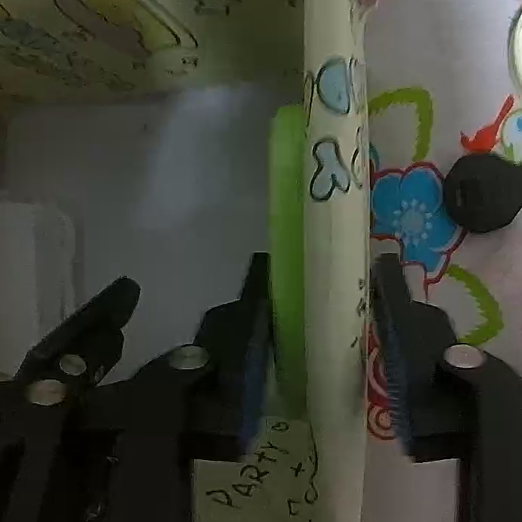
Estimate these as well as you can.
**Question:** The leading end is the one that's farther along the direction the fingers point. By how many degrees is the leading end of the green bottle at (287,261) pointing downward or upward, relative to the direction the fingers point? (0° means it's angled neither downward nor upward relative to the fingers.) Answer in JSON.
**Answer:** {"direction": "up", "degrees": 70}

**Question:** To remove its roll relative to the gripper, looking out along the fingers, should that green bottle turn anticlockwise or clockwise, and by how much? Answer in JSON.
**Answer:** {"turn": "none", "degrees": 0}

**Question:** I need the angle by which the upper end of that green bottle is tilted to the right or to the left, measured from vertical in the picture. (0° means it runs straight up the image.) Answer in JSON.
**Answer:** {"direction": "none", "degrees": 0}

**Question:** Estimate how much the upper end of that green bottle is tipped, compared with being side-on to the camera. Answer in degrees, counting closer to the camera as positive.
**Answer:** 10

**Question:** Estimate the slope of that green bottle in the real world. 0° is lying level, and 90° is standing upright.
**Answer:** 5°

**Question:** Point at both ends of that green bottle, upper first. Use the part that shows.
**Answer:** (288,105) and (289,416)

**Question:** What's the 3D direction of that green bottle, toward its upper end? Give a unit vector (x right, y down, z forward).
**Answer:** (0.00, -0.99, -0.15)

